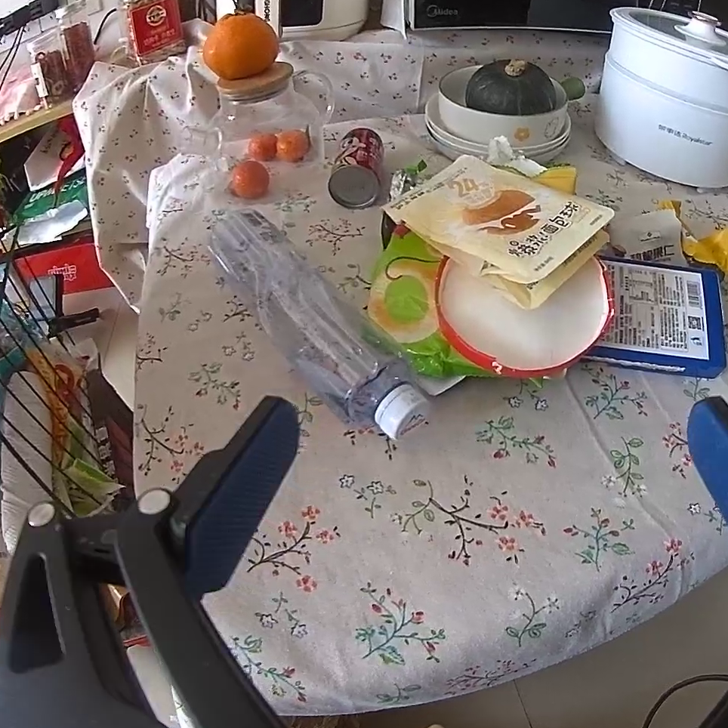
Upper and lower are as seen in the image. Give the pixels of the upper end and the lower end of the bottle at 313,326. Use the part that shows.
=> 223,212 and 412,433
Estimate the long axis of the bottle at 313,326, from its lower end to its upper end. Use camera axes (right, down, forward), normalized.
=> x=-0.60, y=-0.64, z=0.48
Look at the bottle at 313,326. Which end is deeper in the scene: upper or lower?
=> Upper.
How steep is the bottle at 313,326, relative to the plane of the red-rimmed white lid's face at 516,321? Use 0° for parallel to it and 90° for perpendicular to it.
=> 1°.
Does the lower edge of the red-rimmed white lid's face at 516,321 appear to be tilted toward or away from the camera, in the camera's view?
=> Toward.
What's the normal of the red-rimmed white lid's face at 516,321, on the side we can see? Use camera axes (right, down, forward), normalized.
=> x=-0.23, y=-0.42, z=-0.88
